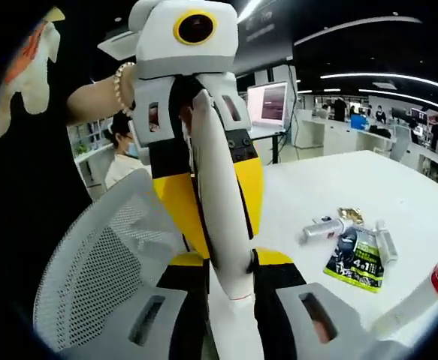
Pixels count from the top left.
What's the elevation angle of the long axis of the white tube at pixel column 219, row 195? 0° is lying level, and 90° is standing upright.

70 degrees

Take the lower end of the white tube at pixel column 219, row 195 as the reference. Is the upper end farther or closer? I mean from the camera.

closer

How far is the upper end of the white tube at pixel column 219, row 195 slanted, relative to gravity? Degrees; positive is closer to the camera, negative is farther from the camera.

-20

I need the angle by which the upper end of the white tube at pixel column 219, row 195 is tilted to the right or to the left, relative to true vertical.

left by 3 degrees

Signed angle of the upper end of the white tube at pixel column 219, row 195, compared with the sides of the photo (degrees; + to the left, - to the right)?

11

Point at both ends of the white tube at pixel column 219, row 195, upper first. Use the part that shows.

column 202, row 90 and column 240, row 298

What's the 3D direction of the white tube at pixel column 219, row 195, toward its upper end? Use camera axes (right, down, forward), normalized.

x=-0.17, y=-0.98, z=-0.08

